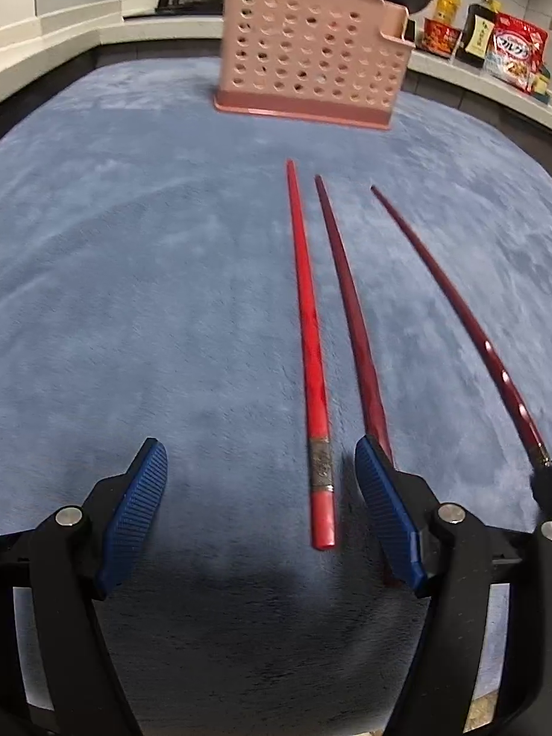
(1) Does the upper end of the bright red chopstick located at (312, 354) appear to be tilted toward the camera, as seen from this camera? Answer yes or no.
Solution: No
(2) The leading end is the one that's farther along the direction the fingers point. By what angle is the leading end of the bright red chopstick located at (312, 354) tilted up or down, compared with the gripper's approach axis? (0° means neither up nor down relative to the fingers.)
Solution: 40° up
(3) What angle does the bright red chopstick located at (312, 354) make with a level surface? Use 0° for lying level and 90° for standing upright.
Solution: 0°
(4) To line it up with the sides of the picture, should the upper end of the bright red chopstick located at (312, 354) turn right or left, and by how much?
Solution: Turn it 5° right
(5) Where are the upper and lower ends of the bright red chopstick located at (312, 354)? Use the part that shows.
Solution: (289, 159) and (324, 549)
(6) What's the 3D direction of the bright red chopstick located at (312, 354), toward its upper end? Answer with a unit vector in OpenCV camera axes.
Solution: x=-0.02, y=-0.86, z=0.51
